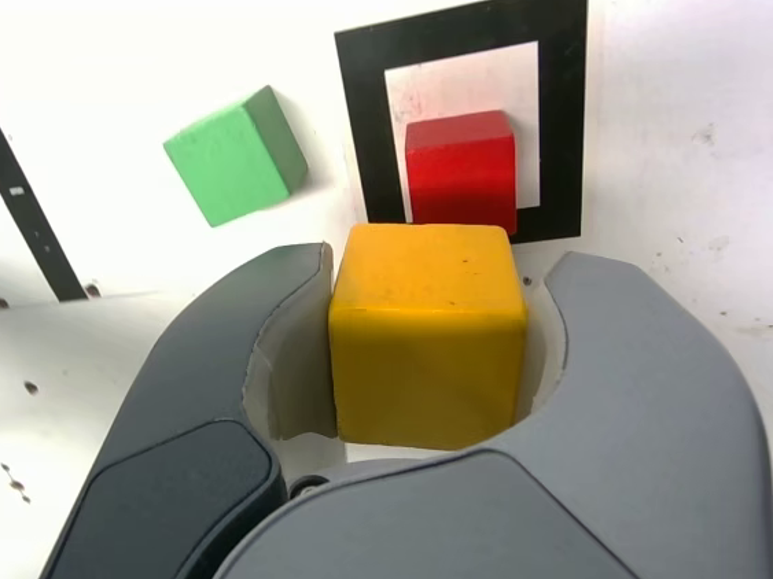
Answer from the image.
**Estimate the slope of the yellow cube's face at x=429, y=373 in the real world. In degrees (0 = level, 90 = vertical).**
5°

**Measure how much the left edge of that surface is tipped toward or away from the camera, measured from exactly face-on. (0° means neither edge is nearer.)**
2° away from the camera

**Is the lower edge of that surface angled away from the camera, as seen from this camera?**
yes

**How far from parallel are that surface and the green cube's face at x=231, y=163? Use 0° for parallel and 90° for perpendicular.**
5°

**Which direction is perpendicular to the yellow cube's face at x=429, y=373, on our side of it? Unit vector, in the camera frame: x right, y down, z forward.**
(-0.09, 0.45, -0.89)

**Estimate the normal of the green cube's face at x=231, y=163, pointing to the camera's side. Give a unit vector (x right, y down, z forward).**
(-0.03, 0.49, -0.87)

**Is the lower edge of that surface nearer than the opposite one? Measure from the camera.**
no

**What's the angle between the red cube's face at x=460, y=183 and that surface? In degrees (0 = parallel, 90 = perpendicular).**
0°

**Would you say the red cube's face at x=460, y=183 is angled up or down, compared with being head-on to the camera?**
down

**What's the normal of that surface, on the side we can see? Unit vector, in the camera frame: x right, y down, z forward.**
(-0.04, 0.49, -0.87)

